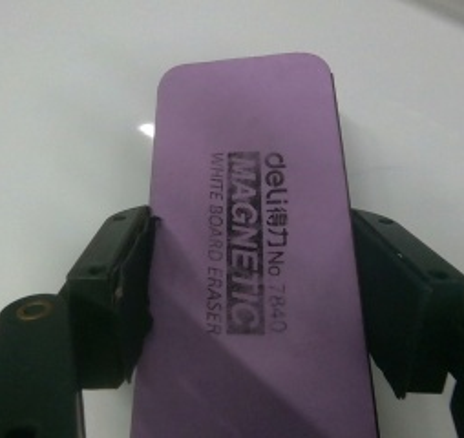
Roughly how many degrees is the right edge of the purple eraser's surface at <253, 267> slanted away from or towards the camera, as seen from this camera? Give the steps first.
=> Normal (right, down, forward): (-0.09, -0.32, -0.94)
Result: 2 degrees towards the camera
